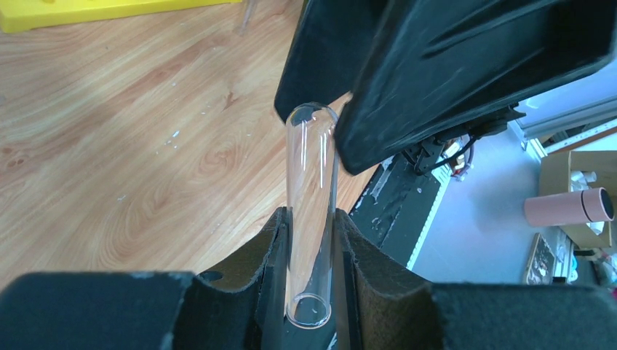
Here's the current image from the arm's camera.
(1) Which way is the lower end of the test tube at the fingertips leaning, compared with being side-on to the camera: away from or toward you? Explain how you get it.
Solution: Ends: lower (x=306, y=328); upper (x=315, y=103)
Axis, upper to lower (right, down, forward): [-0.04, 0.99, 0.15]
Result: Away
